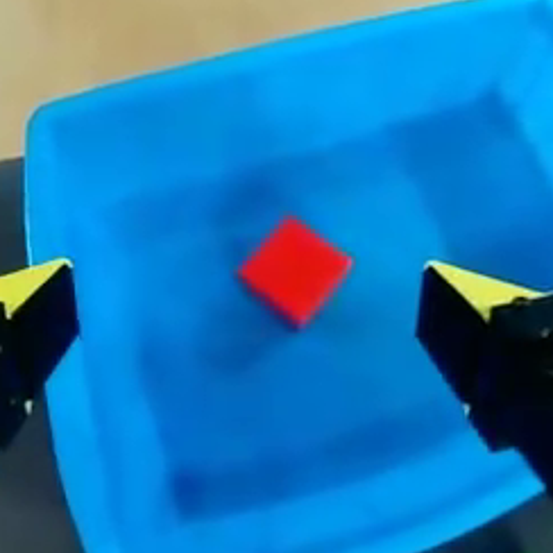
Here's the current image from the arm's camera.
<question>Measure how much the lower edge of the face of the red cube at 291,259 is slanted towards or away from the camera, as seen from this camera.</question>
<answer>Towards by 7 degrees</answer>
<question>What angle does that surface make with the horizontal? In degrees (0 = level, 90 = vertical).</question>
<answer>9 degrees</answer>
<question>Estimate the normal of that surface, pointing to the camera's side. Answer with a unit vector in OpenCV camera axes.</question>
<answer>x=0.04, y=-0.08, z=-1.00</answer>
